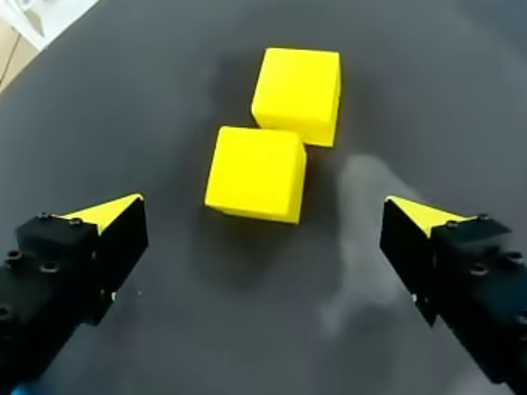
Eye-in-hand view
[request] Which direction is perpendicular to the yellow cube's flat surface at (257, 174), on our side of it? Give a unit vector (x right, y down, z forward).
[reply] x=-0.19, y=-0.09, z=-0.98
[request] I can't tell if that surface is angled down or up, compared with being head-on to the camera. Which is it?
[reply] up
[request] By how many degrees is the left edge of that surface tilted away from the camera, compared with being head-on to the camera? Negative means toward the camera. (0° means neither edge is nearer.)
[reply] 12
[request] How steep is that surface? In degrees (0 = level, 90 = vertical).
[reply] 6 deg
